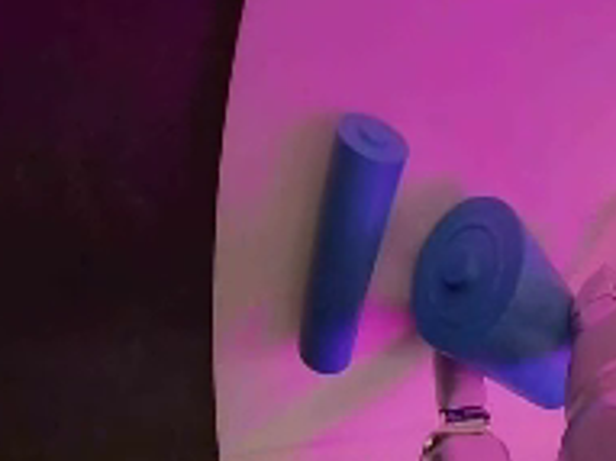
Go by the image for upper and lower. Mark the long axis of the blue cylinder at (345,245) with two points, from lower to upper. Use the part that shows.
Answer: (319,372) and (379,119)
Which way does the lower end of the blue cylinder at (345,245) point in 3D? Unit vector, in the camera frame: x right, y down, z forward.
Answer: (-0.17, 0.80, 0.57)
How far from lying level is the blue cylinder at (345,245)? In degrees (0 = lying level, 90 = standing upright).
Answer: 1 degree
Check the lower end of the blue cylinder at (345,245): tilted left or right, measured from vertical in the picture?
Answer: Left
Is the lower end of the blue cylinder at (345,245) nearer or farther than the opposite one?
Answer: Farther
